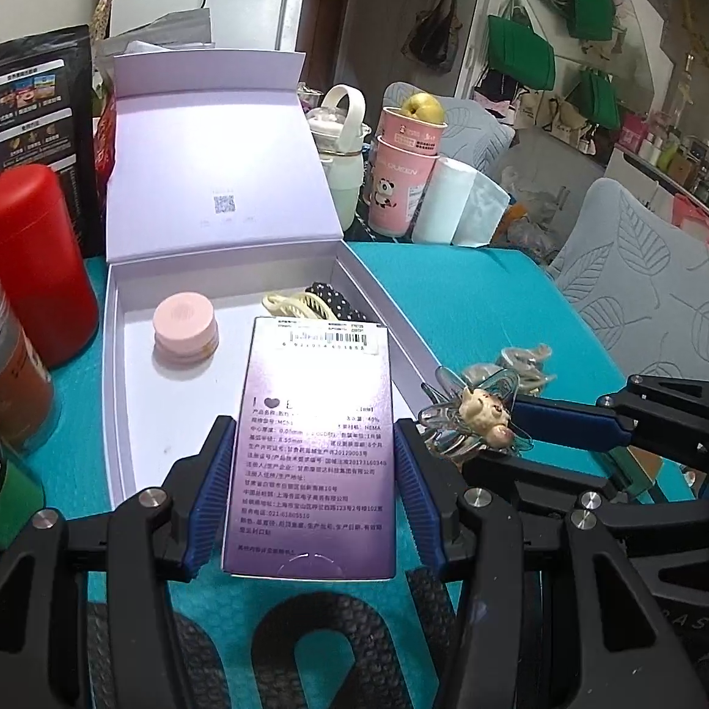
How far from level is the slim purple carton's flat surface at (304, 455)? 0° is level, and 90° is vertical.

13 deg

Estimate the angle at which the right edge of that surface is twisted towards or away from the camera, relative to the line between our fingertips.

5 deg away

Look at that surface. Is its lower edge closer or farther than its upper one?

closer

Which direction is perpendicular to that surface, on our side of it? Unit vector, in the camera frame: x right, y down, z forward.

x=0.19, y=-0.49, z=-0.85

